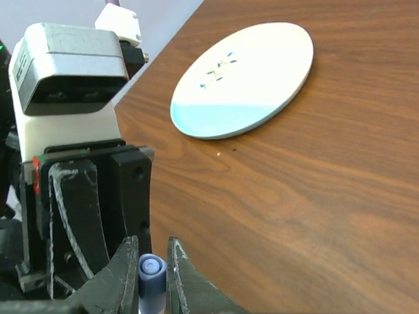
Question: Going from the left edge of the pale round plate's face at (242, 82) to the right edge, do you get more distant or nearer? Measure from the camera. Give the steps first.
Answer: Normal (right, down, forward): (-0.46, -0.57, -0.68)
Result: Nearer

